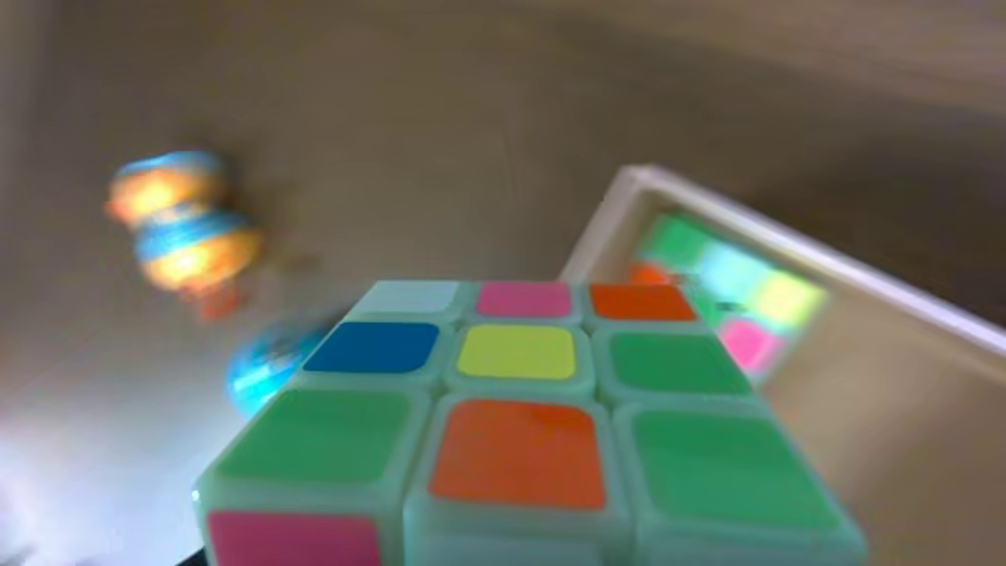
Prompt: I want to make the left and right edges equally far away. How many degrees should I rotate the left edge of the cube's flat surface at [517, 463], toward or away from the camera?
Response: Turn it 2° away from the camera

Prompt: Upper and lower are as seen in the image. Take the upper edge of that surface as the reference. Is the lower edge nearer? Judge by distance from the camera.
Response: Yes

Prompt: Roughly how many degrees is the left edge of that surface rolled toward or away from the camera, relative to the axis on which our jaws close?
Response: 0°

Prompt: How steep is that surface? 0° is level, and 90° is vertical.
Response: 65°

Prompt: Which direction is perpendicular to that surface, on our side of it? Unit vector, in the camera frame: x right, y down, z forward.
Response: x=0.01, y=-0.90, z=-0.43

